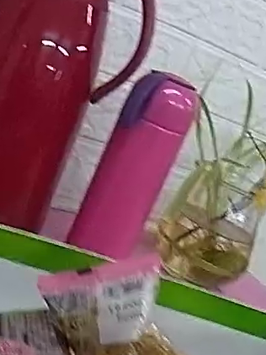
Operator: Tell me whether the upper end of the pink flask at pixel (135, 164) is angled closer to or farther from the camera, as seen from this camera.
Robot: Closer.
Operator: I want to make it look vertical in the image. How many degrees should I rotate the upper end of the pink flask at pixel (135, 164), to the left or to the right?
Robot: Turn it left by 23 deg.
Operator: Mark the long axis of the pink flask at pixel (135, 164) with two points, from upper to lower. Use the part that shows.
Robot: (174, 74) and (97, 255)
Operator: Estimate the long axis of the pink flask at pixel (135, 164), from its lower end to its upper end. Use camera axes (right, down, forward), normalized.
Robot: (0.37, -0.90, -0.24)
